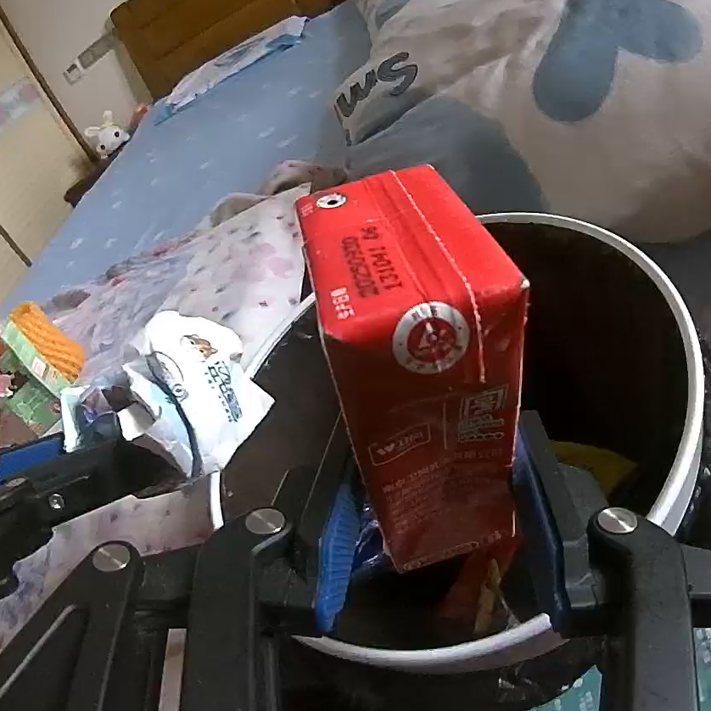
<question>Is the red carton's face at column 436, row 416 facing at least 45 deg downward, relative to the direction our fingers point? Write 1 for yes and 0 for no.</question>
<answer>0</answer>
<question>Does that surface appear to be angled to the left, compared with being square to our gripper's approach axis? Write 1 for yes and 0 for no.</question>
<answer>0</answer>
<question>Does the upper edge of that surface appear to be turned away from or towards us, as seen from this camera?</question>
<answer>Towards us.</answer>
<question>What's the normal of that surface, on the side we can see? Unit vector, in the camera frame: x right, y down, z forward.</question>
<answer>[0.09, 0.66, -0.75]</answer>
